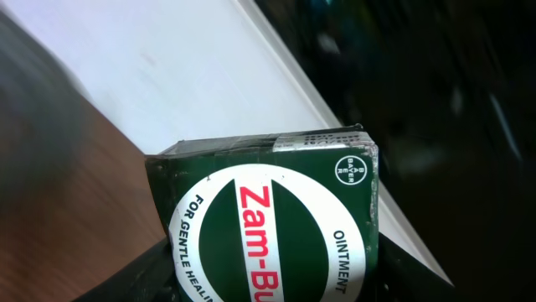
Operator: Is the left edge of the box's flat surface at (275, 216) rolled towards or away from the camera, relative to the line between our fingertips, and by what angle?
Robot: 6° away
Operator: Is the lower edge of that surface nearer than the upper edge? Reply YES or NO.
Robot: NO
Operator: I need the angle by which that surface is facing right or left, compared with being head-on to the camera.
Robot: 6° left
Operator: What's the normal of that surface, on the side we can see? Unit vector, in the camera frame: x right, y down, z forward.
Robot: (-0.11, 0.21, -0.97)
